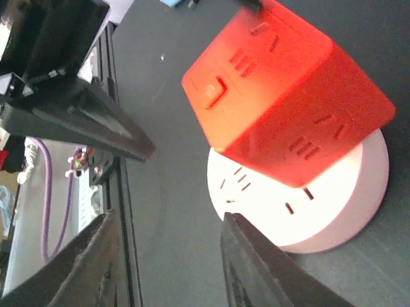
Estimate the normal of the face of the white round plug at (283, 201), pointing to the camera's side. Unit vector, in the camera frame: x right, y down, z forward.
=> x=-0.72, y=-0.27, z=-0.64
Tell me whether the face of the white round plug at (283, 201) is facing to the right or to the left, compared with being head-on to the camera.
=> To the left.
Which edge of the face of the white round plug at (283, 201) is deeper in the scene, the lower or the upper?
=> The upper edge.
